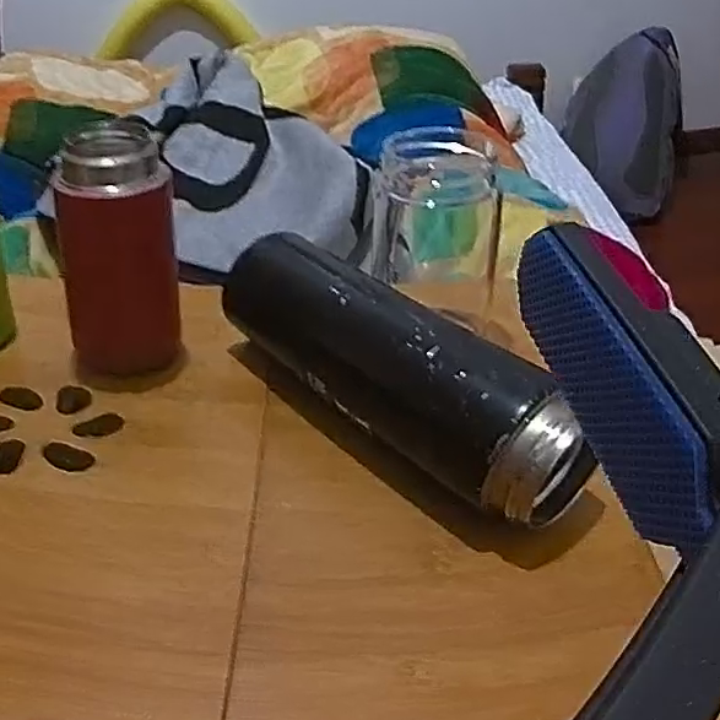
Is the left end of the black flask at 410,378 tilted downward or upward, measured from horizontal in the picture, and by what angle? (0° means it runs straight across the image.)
35° upward.
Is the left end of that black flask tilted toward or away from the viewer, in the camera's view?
Away from the viewer.
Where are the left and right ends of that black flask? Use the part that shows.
240,255 and 583,492
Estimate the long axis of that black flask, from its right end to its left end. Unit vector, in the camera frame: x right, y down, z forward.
[-0.64, -0.49, 0.60]
